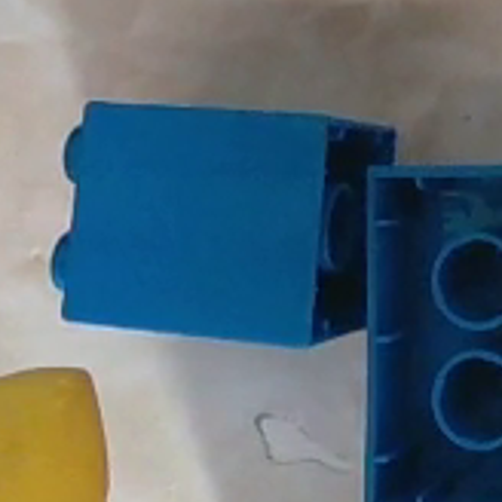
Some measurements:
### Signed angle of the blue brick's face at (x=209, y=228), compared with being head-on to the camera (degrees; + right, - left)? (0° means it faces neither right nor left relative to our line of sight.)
-26

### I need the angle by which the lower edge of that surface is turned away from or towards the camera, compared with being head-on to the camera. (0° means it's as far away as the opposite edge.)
Away by 1°

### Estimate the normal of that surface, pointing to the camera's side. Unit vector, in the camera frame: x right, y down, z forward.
x=-0.41, y=0.03, z=-0.91

